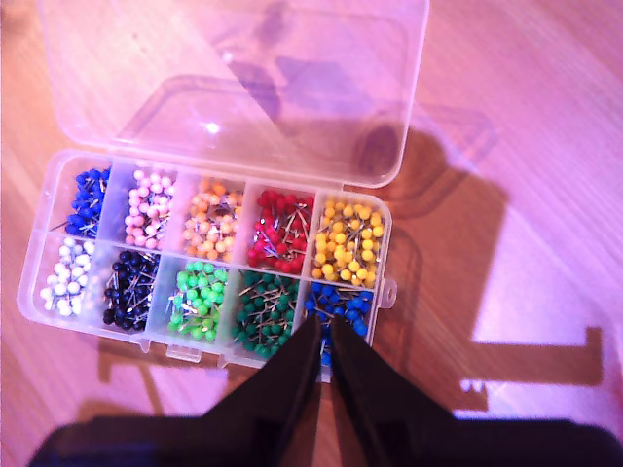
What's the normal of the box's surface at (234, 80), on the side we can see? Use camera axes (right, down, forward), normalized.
(-0.13, -0.11, -0.99)
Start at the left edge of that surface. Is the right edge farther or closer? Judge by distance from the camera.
closer
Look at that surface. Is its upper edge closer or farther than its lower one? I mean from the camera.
farther
